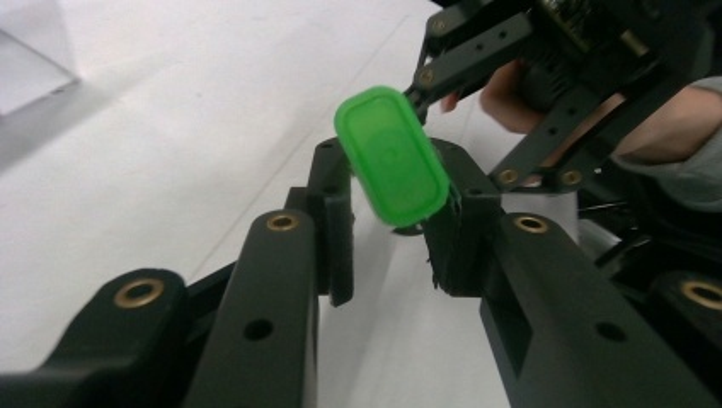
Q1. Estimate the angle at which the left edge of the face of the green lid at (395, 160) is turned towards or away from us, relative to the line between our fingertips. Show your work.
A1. Normal (right, down, forward): (-0.08, 0.00, -1.00)
Line between the fingertips: (1.00, 0.00, 0.00)
Result: 5 deg away

